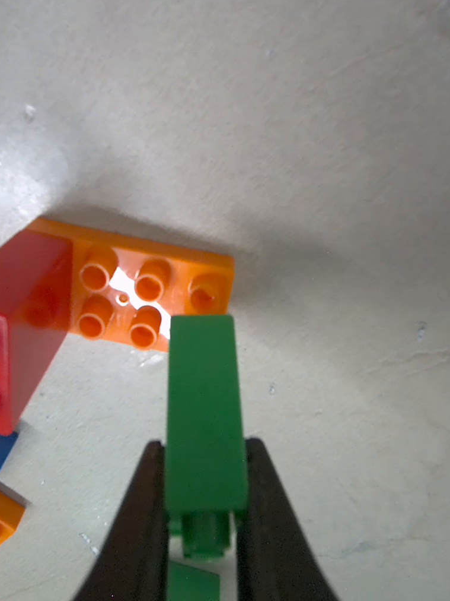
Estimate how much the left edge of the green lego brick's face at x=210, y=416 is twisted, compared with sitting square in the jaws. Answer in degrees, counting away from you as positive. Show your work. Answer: Normal (right, down, forward): [0.05, -0.58, -0.81]
Line between the fingertips: [1.00, 0.00, 0.05]
Result: -1
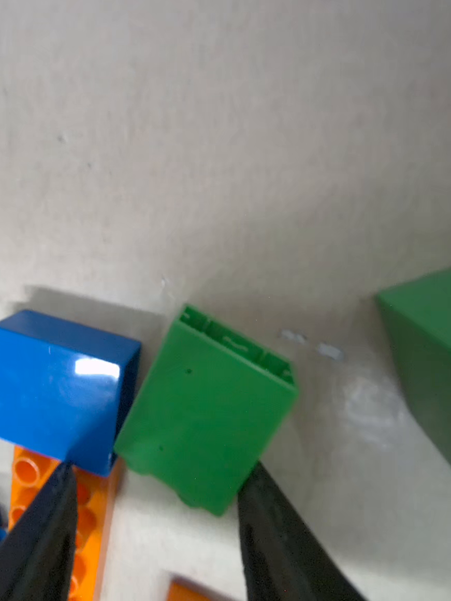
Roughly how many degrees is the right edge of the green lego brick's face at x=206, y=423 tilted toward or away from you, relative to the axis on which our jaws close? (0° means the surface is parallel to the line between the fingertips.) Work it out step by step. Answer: Normal (right, down, forward): [0.01, 0.22, -0.98]
Line between the fingertips: [0.98, 0.00, 0.18]
Result: Toward me by 10 degrees
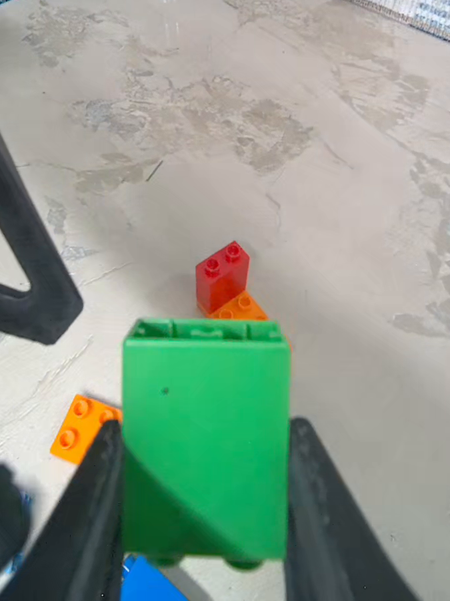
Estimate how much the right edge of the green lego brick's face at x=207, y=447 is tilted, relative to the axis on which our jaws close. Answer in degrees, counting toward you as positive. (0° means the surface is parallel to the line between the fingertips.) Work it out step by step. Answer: Normal (right, down, forward): [0.03, 0.23, -0.97]
Line between the fingertips: [1.00, 0.00, 0.04]
Result: 0
